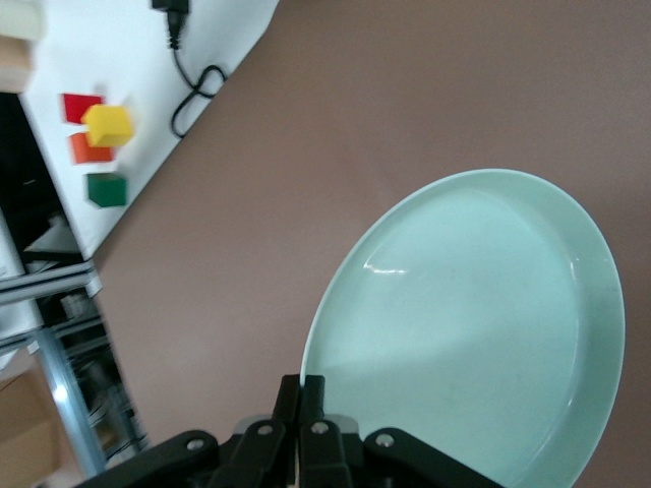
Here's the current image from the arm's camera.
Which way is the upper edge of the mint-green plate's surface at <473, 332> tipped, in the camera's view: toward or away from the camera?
toward

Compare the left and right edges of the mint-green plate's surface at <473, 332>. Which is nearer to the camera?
left

